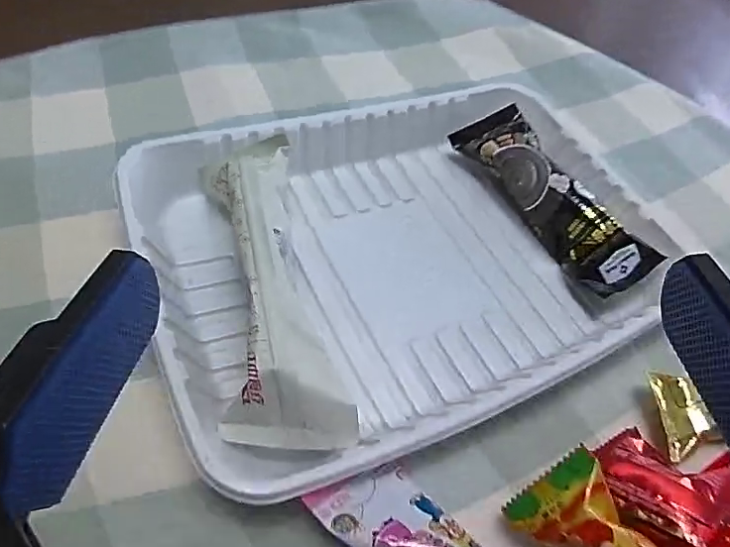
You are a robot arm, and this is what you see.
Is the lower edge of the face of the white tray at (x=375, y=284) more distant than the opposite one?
no

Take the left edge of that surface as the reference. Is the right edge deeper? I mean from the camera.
yes

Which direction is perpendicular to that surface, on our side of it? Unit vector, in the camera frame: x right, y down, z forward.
x=0.13, y=-0.60, z=-0.79

